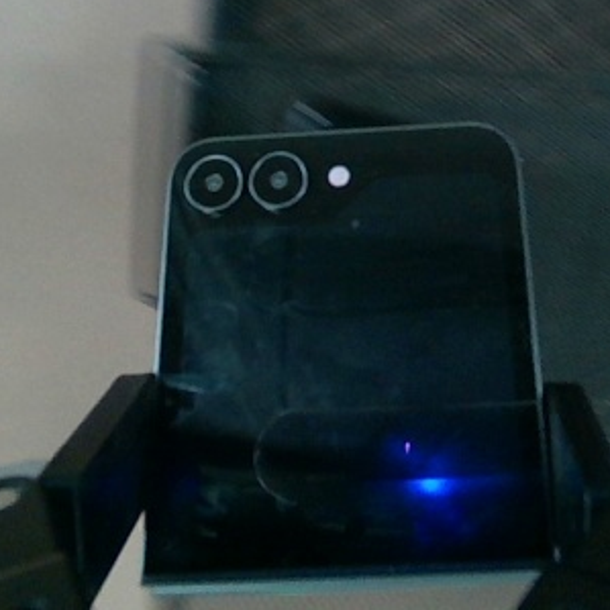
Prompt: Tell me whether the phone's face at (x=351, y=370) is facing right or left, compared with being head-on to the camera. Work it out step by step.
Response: Normal (right, down, forward): x=-0.20, y=-0.13, z=-0.97
Result: Left.

